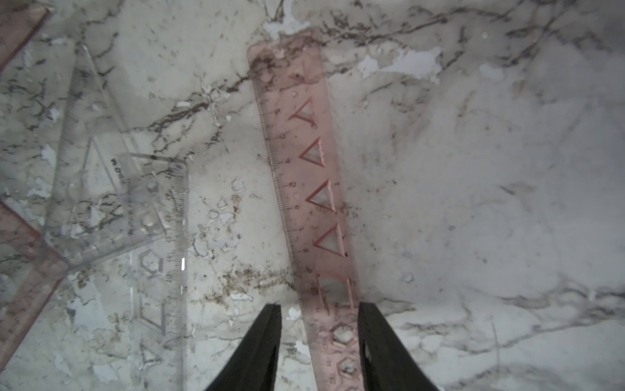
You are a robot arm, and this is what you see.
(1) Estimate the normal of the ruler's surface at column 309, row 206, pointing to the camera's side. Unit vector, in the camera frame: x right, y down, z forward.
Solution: x=-0.07, y=0.19, z=-0.98
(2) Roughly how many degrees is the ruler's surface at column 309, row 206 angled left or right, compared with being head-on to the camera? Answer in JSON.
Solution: {"direction": "left", "degrees": 5}
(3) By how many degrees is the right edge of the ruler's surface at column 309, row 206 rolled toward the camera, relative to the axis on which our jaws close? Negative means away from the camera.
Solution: 4
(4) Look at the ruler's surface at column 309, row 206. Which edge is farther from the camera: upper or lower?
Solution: lower
